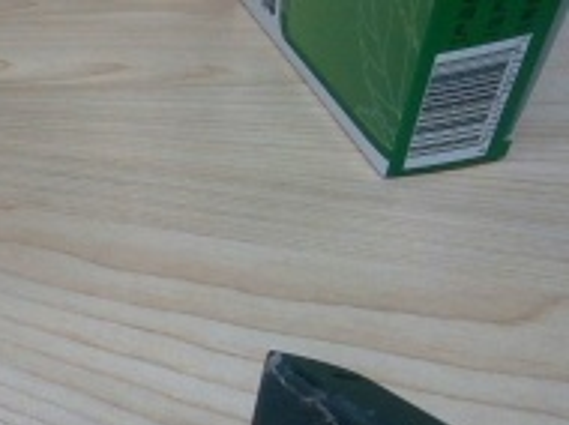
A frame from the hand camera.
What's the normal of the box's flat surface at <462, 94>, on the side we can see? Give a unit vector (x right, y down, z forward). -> [0.30, 0.58, -0.75]
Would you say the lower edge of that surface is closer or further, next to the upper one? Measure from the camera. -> Further.
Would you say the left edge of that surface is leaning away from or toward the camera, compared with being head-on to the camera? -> Toward.
